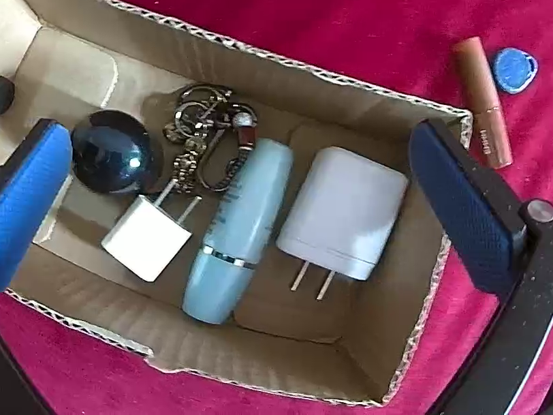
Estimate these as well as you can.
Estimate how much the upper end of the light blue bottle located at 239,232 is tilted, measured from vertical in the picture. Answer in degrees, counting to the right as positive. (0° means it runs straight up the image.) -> 23
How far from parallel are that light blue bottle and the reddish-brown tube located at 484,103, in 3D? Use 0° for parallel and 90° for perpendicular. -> 34 degrees.
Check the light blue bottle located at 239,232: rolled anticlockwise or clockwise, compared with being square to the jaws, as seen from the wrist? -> Clockwise.
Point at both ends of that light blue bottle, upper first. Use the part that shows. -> 276,141 and 200,320
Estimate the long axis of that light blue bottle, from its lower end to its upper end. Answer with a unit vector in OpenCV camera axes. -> x=0.35, y=-0.94, z=0.03
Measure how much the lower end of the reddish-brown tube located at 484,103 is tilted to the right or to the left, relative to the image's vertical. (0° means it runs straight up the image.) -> Right by 16 degrees.
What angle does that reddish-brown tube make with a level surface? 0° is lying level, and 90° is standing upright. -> 1 degree.
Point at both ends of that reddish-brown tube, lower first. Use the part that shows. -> 501,167 and 464,40
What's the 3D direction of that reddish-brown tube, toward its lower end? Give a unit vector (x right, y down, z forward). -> x=0.21, y=0.97, z=0.10
